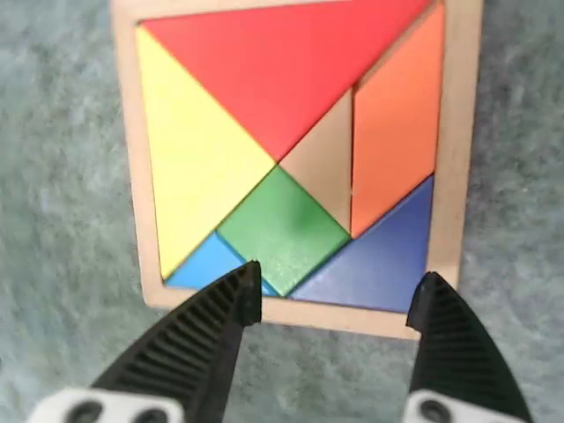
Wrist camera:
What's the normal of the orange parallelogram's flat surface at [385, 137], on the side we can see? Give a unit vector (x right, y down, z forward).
(-0.34, 0.24, -0.91)

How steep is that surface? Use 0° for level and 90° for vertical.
1 degree

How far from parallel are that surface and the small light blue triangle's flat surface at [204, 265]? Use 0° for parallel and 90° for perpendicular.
2 degrees

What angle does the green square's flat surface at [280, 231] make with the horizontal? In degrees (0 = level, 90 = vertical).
1 degree

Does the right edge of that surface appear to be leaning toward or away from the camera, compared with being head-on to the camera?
toward the camera

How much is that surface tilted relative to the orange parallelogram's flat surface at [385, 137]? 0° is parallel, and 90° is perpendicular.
2 degrees

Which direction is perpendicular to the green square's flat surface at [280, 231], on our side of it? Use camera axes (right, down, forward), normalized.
(-0.32, 0.22, -0.92)

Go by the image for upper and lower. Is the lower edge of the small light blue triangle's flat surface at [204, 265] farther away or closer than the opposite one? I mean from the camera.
farther away

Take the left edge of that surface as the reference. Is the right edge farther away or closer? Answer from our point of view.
closer

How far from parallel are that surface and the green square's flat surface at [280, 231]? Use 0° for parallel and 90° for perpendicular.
1 degree

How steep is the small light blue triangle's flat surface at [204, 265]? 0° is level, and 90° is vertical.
2 degrees

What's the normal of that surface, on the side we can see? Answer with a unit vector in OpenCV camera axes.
(-0.34, 0.21, -0.92)

